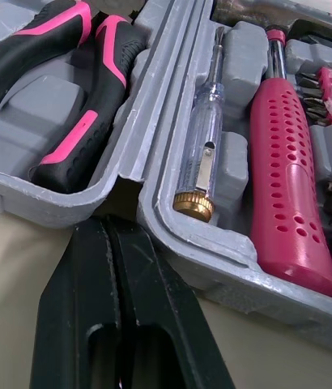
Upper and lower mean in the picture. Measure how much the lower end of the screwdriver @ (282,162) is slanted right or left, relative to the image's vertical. 5 degrees right
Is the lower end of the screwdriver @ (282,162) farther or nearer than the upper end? nearer
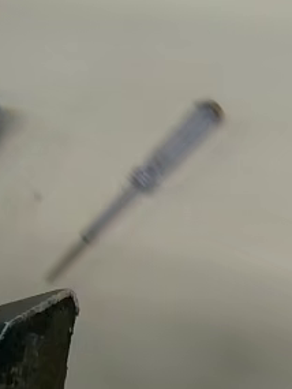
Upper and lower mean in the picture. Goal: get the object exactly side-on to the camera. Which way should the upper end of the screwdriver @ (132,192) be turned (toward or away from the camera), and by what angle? turn it 36 degrees toward the camera
